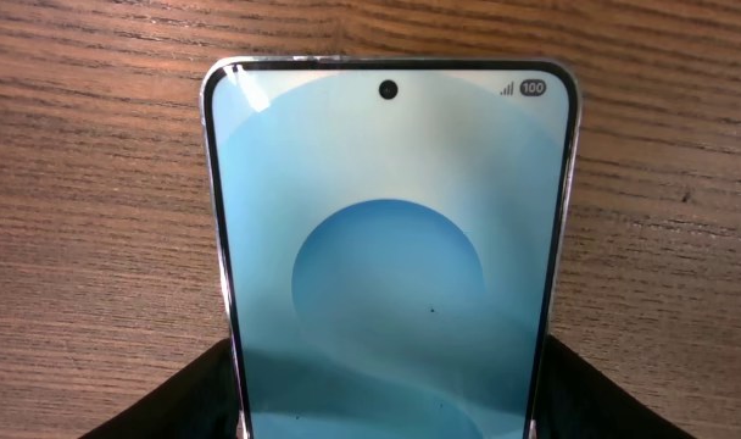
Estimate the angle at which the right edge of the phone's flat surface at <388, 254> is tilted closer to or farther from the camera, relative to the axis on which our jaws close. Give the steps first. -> Normal (right, down, forward): (-0.02, 0.26, -0.97)
Line between the fingertips: (1.00, 0.01, -0.04)
Result: 1° farther
